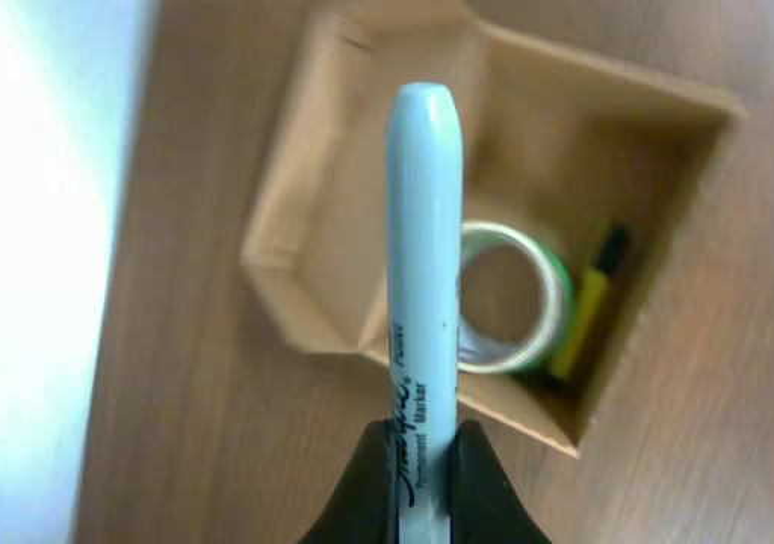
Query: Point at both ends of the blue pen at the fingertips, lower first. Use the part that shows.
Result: (419,543) and (431,83)
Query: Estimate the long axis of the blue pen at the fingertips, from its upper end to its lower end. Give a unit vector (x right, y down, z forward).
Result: x=0.00, y=0.95, z=0.31
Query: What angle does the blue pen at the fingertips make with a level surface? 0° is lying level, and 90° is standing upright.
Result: 12°.
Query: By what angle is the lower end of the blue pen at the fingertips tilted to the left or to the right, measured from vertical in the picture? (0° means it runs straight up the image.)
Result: Left by 1°.
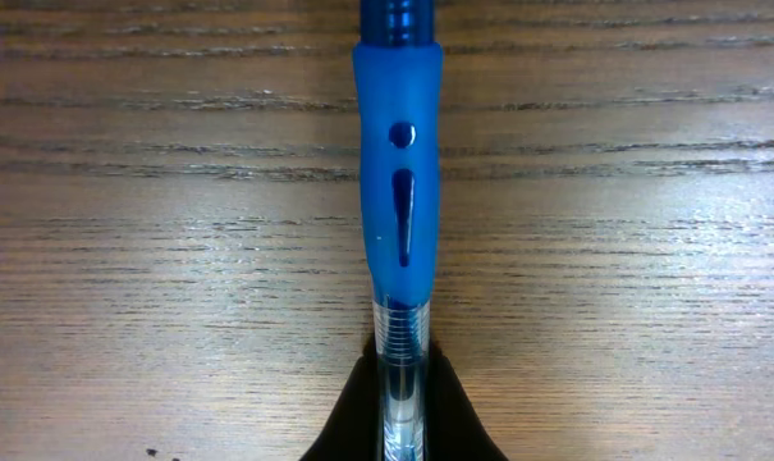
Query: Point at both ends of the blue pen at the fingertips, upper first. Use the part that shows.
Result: (396,0) and (405,460)
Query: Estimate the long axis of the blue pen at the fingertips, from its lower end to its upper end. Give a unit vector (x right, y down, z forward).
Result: x=-0.03, y=-0.88, z=-0.47
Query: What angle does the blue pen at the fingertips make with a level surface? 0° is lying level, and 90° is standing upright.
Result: 7°.
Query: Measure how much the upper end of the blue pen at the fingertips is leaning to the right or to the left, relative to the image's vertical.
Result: Left by 1°.
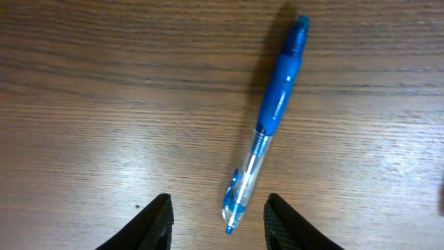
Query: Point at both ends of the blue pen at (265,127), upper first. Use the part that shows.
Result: (306,16) and (224,232)
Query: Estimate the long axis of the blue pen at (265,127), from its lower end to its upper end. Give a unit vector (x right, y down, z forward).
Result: x=0.23, y=-0.84, z=-0.49
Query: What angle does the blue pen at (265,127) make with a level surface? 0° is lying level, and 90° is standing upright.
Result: 2°.
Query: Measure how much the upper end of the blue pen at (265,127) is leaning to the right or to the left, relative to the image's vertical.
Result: Right by 21°.
